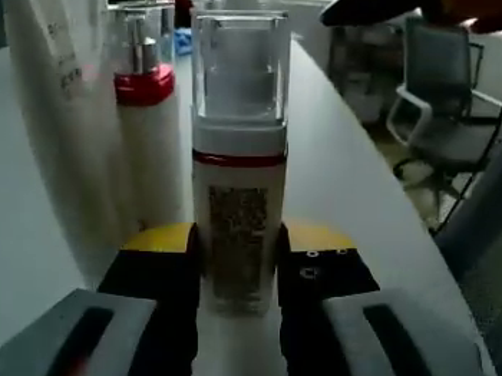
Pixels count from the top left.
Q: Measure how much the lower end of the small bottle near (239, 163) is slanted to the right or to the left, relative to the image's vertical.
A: To the right by 1°
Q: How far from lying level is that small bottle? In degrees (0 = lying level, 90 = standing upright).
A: 80°
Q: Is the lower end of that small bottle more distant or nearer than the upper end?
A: More distant
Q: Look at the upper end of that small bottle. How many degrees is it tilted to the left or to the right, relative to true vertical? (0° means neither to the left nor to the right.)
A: To the left by 4°
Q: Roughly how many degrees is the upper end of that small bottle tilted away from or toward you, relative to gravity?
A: Away from me by 9°
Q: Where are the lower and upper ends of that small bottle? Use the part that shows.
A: (240, 314) and (236, 11)
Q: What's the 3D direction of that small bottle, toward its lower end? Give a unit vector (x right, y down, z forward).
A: (0.00, 0.89, 0.46)
